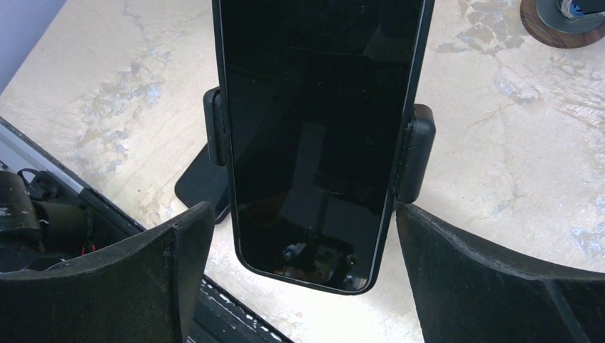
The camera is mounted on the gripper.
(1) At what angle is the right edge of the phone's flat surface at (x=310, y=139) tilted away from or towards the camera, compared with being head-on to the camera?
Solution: 13 deg towards
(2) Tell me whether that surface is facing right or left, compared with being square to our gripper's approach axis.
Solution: left
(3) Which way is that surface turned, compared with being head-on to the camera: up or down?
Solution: down
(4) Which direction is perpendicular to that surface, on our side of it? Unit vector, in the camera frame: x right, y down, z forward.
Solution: (-0.24, 0.44, -0.86)
